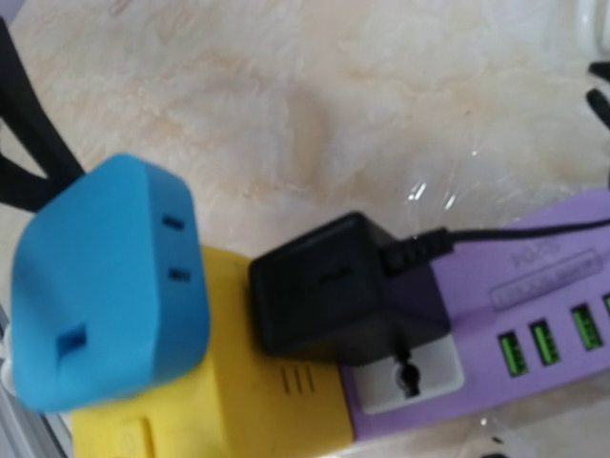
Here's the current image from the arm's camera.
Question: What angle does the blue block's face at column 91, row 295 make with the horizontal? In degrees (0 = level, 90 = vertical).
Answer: 1 degree

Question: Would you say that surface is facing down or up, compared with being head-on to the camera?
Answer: up

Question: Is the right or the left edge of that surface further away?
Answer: left

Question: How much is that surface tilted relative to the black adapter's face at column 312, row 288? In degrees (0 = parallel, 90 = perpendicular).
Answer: 2 degrees

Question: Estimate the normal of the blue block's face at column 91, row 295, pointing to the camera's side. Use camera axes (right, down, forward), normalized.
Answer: x=-0.51, y=-0.27, z=-0.82

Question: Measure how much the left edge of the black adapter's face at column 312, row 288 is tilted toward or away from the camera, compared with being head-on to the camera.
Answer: away by 31 degrees

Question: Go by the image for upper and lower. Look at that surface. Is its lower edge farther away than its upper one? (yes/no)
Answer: no

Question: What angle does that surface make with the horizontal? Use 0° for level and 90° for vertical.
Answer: 3 degrees

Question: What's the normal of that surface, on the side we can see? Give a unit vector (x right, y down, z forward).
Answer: x=-0.53, y=-0.24, z=-0.82

